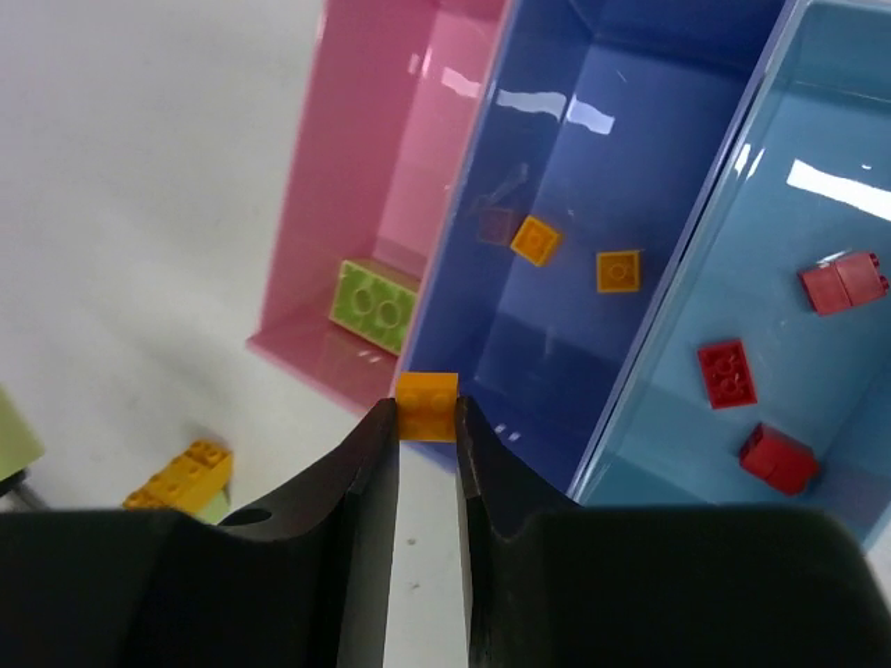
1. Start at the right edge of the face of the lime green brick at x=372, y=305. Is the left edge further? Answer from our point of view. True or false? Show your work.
Normal (right, down, forward): [-0.46, 0.14, -0.88]
Result: true
